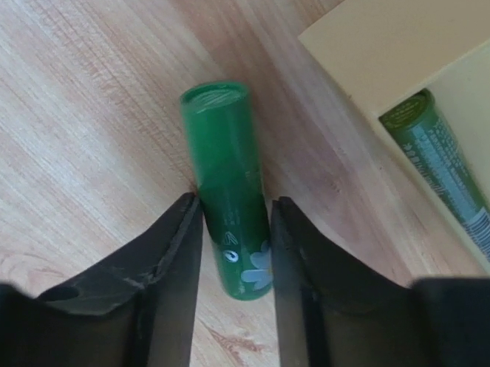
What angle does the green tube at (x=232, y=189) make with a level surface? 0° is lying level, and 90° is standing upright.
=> 4 deg.
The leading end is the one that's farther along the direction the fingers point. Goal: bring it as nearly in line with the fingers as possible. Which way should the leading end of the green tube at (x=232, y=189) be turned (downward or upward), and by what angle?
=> Turn it downward by 62 deg.
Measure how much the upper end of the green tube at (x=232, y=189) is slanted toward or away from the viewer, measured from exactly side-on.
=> Toward the viewer by 29 deg.
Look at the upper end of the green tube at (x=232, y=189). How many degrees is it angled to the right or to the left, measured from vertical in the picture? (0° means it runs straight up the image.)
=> To the left by 9 deg.
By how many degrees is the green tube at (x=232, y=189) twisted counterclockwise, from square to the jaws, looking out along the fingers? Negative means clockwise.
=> 8
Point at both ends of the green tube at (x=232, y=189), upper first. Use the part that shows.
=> (x=214, y=82) and (x=250, y=299)
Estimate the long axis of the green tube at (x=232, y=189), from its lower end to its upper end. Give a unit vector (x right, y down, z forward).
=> [-0.13, -0.88, -0.45]
